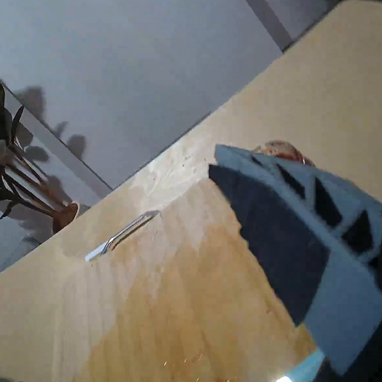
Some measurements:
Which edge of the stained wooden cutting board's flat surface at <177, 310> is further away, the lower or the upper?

upper

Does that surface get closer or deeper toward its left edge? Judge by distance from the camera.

deeper

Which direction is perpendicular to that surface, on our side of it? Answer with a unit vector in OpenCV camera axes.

[-0.56, -0.55, -0.62]

